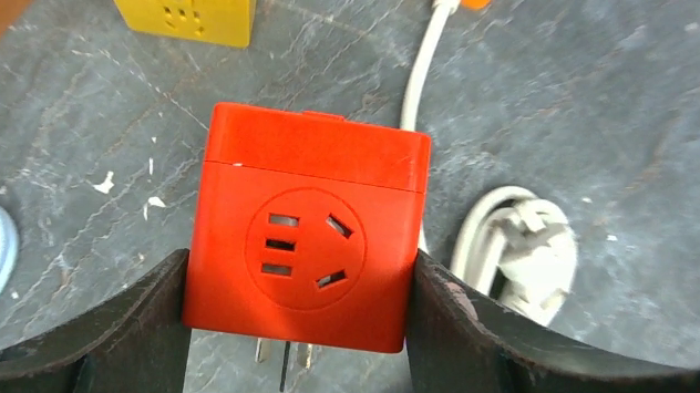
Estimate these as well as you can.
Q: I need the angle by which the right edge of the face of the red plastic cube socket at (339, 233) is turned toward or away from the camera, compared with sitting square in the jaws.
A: 4 degrees away.
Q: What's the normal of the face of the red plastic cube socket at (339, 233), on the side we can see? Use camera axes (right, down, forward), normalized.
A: x=0.16, y=-0.01, z=-0.99
